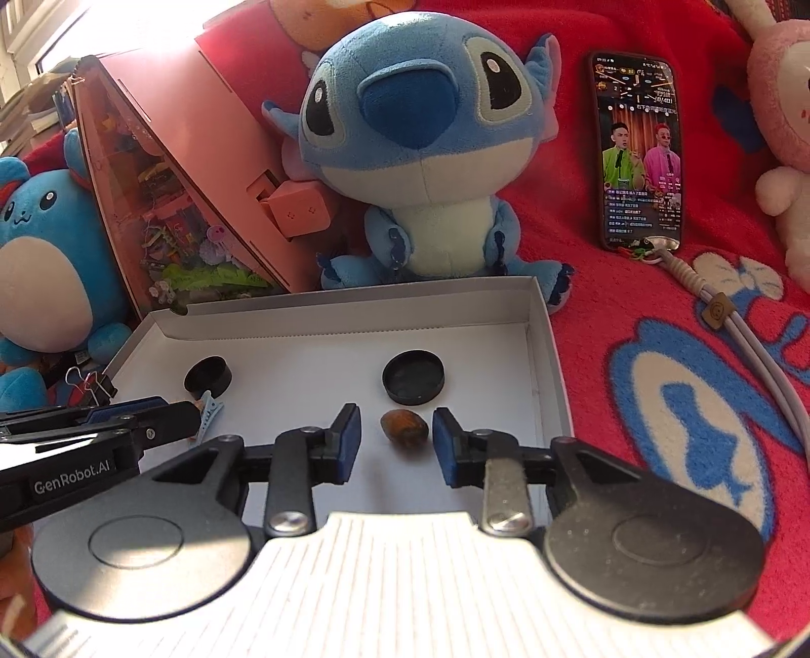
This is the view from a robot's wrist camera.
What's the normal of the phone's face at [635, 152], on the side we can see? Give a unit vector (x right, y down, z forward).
(-0.26, 0.40, -0.88)
